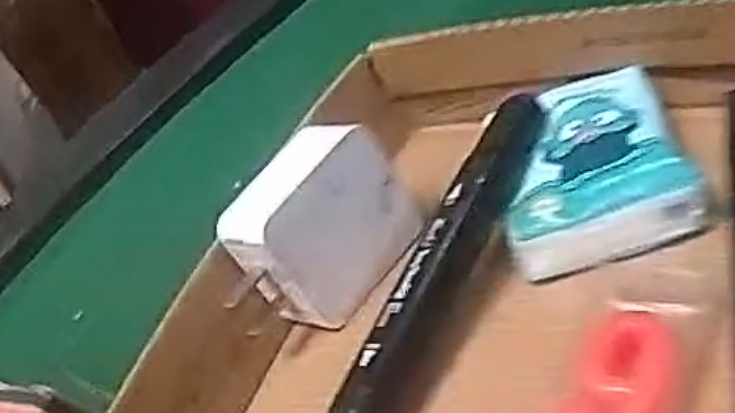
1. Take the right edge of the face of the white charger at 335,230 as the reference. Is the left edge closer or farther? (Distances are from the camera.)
Closer.
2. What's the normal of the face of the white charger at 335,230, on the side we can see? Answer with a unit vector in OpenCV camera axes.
x=0.64, y=0.04, z=-0.77
